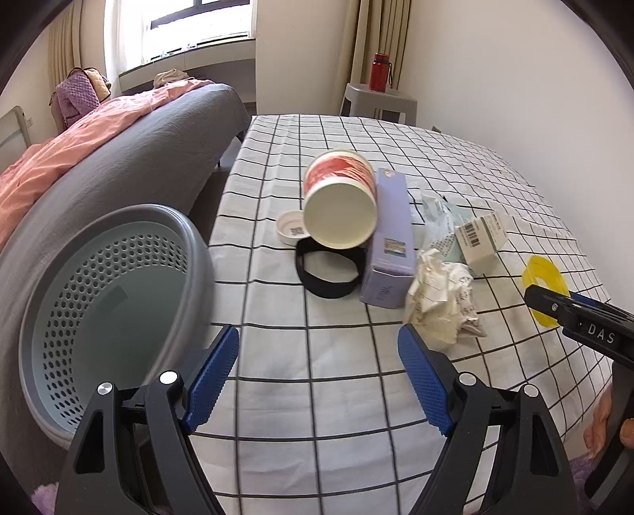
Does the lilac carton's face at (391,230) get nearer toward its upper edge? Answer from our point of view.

No

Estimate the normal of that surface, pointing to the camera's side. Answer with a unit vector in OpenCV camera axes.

x=0.06, y=-0.67, z=-0.74

